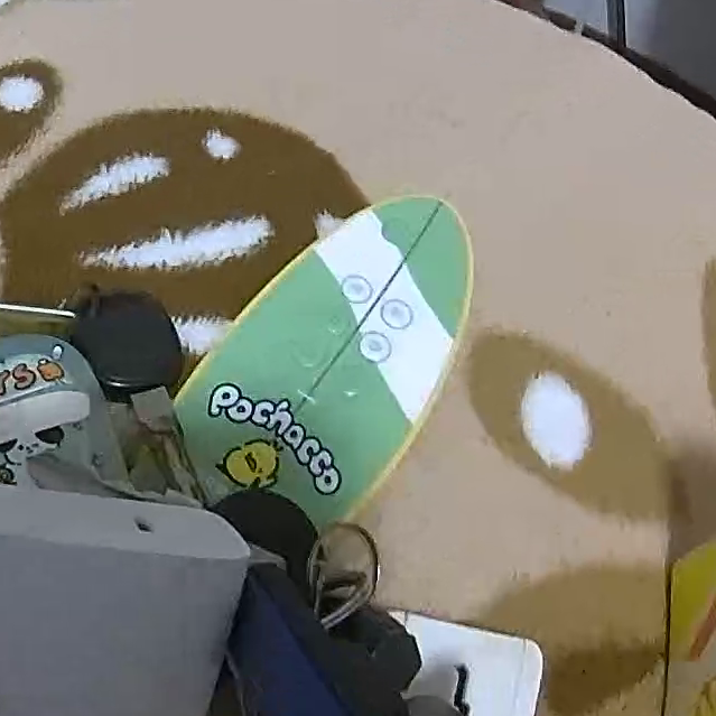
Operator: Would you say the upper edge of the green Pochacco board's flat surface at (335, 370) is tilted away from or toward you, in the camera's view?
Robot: Away from me.
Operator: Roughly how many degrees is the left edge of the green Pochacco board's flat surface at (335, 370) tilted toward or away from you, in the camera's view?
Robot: Toward me by 8°.
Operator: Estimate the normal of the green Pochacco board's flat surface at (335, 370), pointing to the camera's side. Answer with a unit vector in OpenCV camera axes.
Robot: (0.15, -0.48, -0.86)
